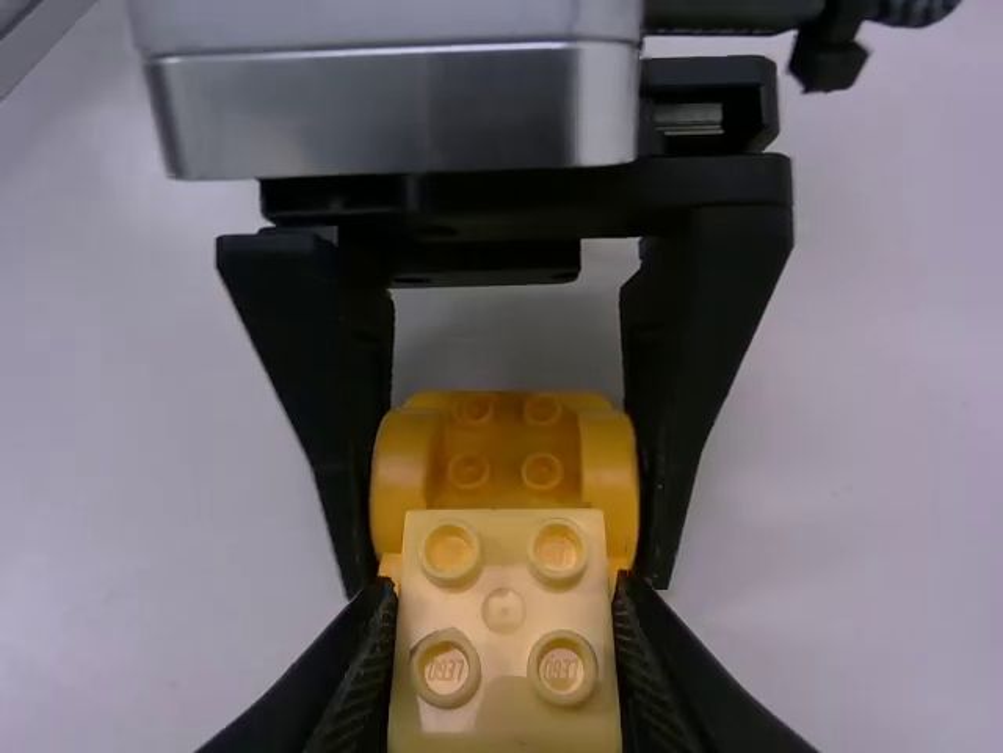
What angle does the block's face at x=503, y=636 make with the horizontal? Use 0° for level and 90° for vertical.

4°.

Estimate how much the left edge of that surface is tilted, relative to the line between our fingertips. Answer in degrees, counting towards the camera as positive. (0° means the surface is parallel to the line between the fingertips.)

0

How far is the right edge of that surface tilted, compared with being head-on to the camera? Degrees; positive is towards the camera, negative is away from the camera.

0

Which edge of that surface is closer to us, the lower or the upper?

Lower.

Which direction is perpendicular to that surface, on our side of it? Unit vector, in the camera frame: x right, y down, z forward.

x=-0.01, y=-0.53, z=-0.85

